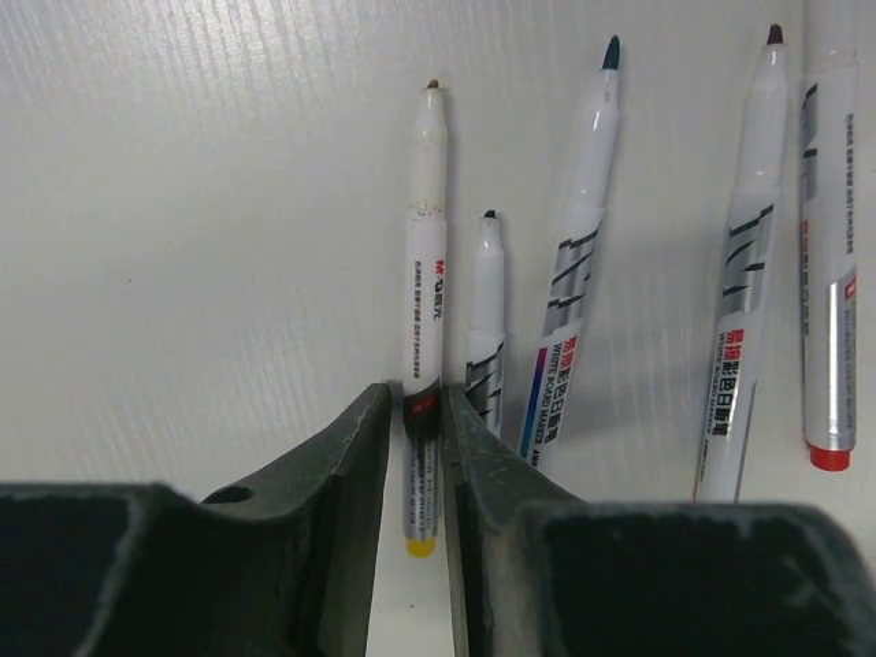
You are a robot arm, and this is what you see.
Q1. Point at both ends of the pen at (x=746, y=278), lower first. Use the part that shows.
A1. (x=716, y=504) and (x=778, y=25)

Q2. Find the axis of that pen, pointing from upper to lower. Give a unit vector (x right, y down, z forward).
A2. [0.04, 0.96, 0.28]

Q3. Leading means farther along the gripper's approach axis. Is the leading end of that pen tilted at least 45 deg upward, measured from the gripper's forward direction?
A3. Yes.

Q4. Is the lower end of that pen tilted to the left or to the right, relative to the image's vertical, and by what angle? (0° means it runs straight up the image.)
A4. 7 deg left.

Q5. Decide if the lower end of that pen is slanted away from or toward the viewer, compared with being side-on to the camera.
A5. Away.

